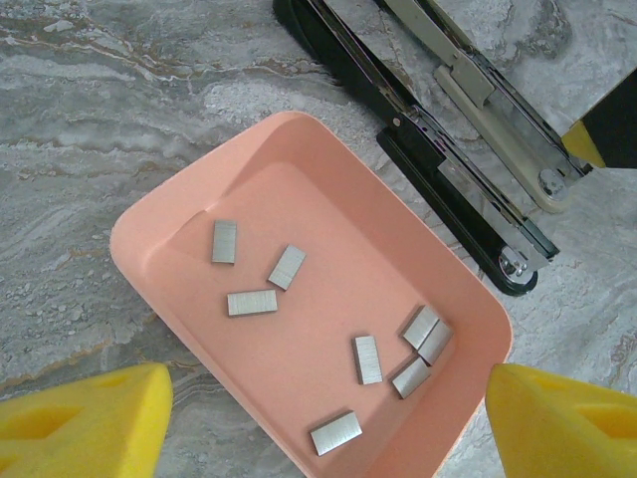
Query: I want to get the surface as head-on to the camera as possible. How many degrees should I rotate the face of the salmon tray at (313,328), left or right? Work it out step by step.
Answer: Normal (right, down, forward): (0.25, -0.35, -0.90)
Result: Turn it left by 14°
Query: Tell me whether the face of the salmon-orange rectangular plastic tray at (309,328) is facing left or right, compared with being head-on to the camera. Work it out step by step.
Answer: Normal (right, down, forward): (0.25, -0.35, -0.90)
Result: Right
